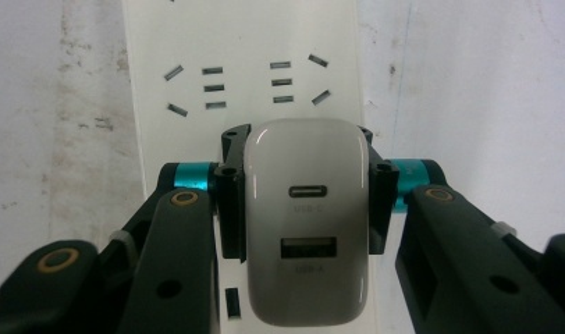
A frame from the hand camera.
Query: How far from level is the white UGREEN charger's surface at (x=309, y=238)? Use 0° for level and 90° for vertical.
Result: 3 degrees
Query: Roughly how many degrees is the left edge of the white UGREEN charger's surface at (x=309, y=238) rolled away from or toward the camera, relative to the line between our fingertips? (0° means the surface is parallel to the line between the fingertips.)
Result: 1 degree away
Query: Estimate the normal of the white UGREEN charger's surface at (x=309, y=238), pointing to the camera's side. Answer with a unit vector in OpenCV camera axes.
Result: (0.02, 0.05, -1.00)
